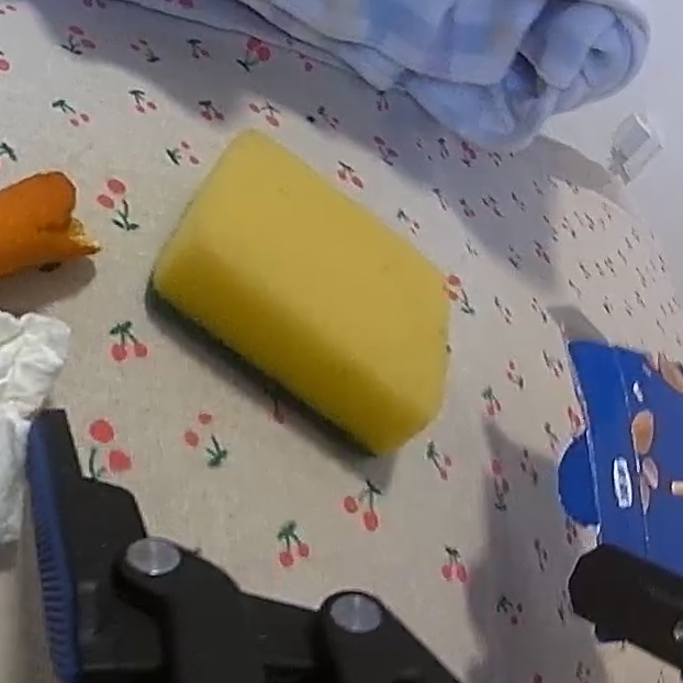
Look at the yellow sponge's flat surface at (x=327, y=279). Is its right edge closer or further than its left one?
Further.
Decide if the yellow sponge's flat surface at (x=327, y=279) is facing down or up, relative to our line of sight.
Up.
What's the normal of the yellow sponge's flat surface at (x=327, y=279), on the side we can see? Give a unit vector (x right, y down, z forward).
x=0.64, y=-0.45, z=-0.63
